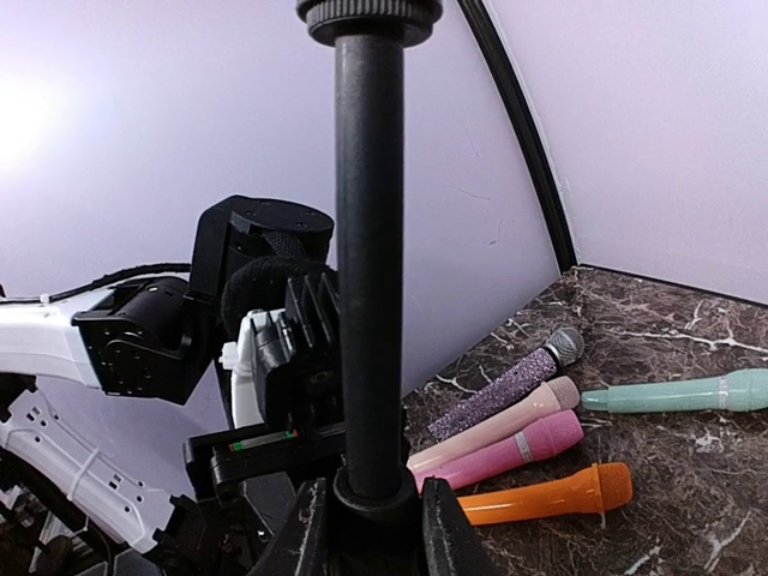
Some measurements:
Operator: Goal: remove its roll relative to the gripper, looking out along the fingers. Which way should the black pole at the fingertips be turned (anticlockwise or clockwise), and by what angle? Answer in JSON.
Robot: {"turn": "clockwise", "degrees": 1}
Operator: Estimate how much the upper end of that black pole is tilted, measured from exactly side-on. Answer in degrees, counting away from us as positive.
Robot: -16
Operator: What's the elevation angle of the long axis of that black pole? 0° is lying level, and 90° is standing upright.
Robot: 65 deg.
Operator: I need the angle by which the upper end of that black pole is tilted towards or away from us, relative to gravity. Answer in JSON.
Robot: {"direction": "away", "degrees": 5}
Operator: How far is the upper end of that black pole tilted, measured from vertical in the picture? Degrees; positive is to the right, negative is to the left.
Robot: -1
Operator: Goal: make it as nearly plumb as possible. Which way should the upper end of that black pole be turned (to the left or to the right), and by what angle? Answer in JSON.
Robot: {"turn": "left", "degrees": 24}
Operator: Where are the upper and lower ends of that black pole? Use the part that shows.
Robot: (366, 34) and (377, 499)
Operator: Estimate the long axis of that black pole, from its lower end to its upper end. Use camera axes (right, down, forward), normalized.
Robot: x=-0.02, y=-0.97, z=-0.25
